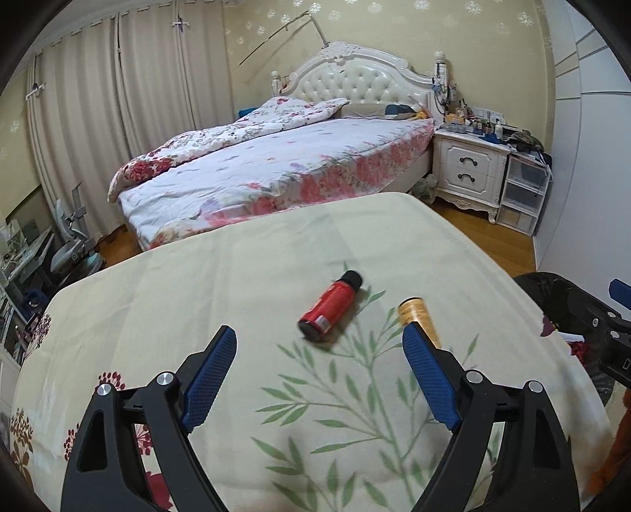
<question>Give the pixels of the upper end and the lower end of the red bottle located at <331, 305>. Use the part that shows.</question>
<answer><357, 272> and <305, 338></answer>
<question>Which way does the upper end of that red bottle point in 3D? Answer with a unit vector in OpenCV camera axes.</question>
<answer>(0.56, -0.54, 0.63)</answer>
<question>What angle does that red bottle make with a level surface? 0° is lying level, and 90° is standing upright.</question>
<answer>1°</answer>
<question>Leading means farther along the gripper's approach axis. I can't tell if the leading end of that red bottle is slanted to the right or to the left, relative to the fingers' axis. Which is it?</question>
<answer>right</answer>
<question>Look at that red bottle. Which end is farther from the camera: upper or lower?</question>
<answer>upper</answer>
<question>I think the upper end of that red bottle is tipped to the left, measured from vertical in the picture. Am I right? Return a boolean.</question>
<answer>false</answer>
